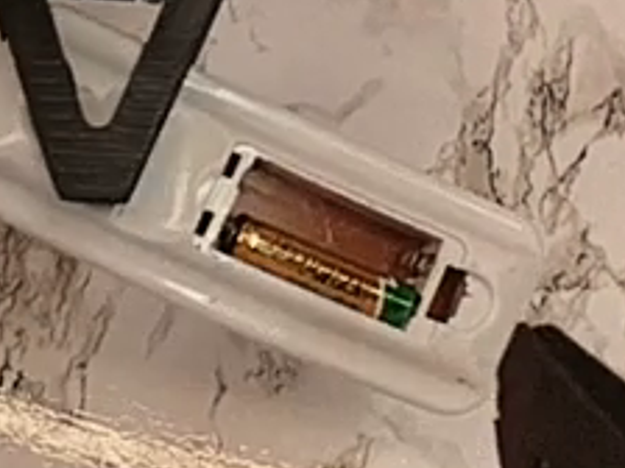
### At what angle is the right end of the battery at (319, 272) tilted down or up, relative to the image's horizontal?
24 deg down

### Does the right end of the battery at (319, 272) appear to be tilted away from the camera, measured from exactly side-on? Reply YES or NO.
YES

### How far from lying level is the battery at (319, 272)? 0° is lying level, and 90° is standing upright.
24 deg

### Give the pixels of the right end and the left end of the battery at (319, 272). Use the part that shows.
(415, 314) and (223, 228)

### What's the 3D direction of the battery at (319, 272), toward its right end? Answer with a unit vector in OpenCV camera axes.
x=0.89, y=0.42, z=0.15

